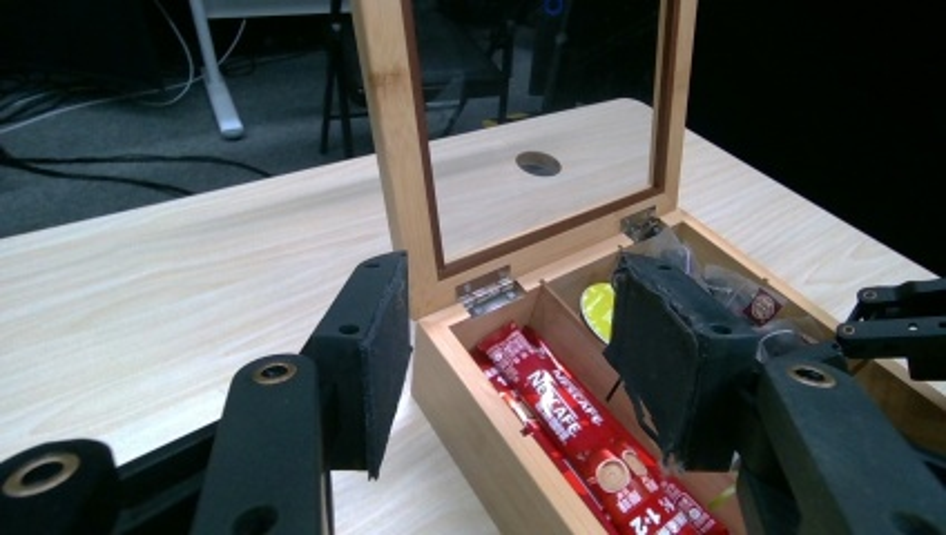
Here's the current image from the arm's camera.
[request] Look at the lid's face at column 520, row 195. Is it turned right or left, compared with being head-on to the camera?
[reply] right
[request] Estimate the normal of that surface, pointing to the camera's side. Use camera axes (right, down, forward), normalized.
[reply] (0.59, 0.19, -0.79)
